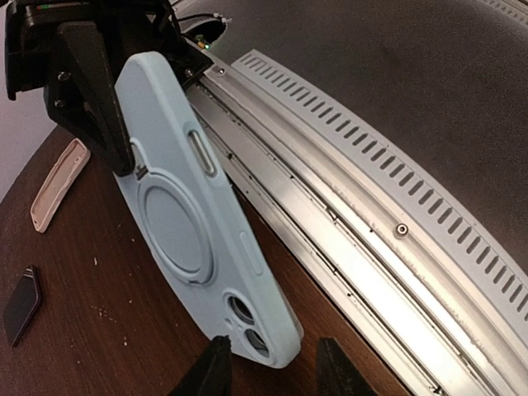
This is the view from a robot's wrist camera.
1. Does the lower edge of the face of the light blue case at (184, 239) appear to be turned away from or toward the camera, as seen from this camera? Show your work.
Normal (right, down, forward): [-0.58, 0.36, -0.73]
Result: Away
